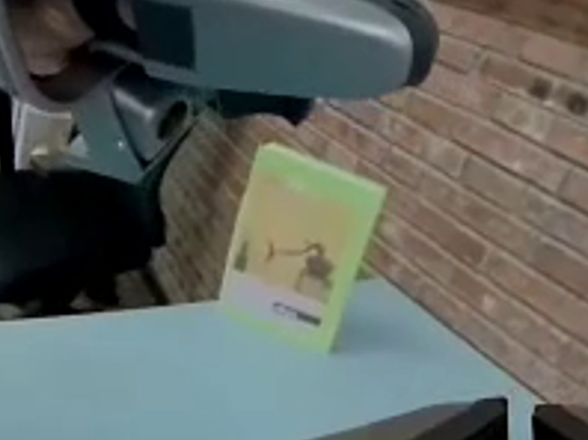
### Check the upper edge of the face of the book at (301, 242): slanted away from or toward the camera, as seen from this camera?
Toward the camera.

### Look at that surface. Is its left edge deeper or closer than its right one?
Deeper.

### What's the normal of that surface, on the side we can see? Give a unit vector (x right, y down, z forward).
x=-0.30, y=0.30, z=-0.91

